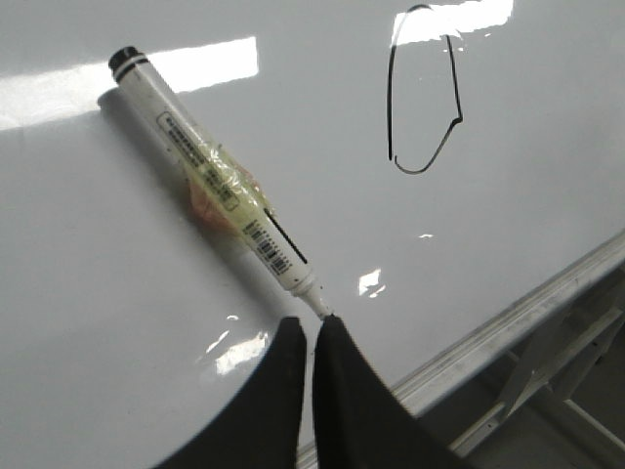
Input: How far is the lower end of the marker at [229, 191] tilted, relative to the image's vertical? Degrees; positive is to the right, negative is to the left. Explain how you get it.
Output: Ends: lower [328, 315]; upper [117, 52]
Result: 39
